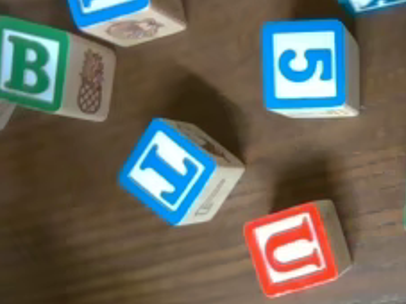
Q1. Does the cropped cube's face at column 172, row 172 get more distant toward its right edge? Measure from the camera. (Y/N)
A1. N

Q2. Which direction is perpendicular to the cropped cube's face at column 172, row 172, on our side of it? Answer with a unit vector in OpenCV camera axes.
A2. x=-0.41, y=-0.04, z=-0.91

